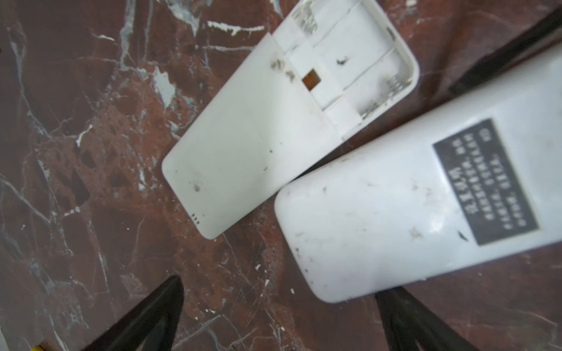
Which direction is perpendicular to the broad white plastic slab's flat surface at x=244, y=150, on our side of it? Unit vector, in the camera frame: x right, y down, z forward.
[-0.31, 0.25, -0.92]
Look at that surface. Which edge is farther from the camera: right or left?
Left.
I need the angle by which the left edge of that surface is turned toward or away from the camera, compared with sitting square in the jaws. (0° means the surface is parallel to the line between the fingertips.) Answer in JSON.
{"direction": "away", "degrees": 19}
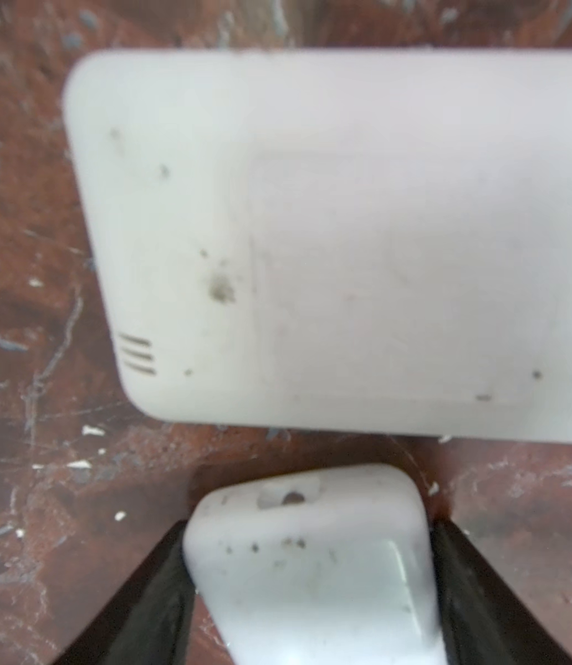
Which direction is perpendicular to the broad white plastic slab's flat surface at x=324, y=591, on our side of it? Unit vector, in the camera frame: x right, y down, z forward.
[-0.15, 0.35, -0.92]
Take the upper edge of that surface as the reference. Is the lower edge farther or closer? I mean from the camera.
Farther.
